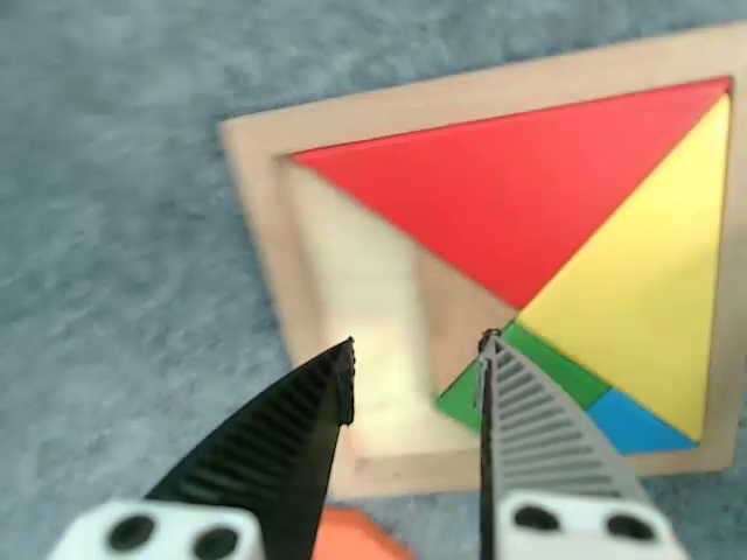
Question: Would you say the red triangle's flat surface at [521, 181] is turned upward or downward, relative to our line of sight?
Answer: downward

